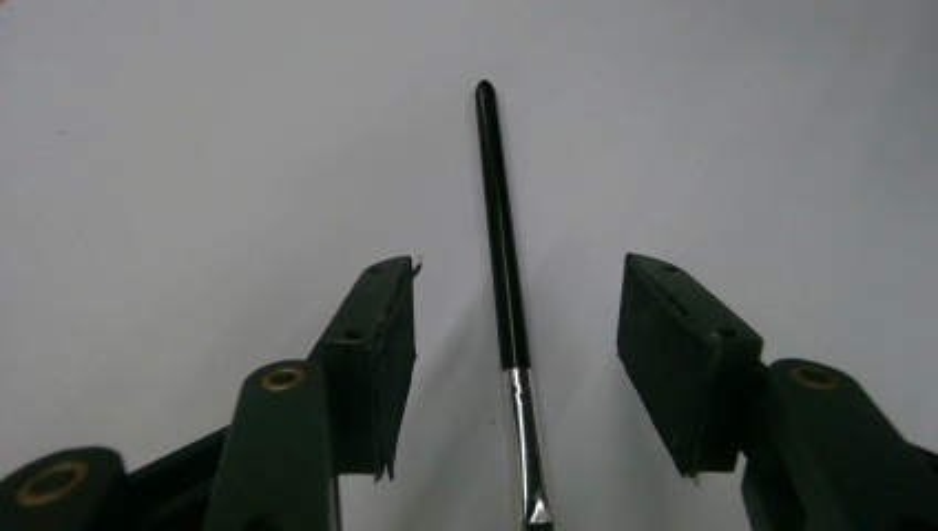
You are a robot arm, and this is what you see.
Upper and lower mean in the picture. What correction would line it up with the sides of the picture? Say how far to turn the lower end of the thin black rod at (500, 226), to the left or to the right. Turn it 6° left
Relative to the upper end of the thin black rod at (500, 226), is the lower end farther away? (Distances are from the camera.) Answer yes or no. No
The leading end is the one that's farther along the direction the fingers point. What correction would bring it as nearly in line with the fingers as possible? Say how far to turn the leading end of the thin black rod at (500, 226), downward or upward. Turn it 46° down
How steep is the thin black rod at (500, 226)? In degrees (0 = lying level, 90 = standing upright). 1°
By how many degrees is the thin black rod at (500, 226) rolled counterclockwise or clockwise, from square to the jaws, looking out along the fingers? 5° CCW
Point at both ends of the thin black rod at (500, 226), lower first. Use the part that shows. (515, 367) and (483, 80)
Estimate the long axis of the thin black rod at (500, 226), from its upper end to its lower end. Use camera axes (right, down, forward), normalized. x=0.07, y=0.90, z=-0.44
